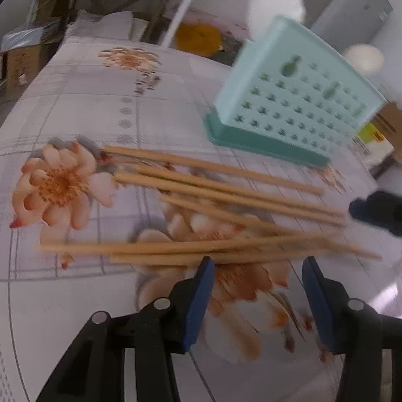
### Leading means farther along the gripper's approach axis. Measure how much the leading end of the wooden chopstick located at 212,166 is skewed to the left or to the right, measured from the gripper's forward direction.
60° right

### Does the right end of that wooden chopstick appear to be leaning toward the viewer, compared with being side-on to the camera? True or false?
False

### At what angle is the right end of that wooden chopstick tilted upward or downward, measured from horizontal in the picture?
11° down

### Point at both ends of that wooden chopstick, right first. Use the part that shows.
323,192 and 102,147

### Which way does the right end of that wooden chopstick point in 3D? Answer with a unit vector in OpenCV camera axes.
[0.94, 0.12, 0.32]

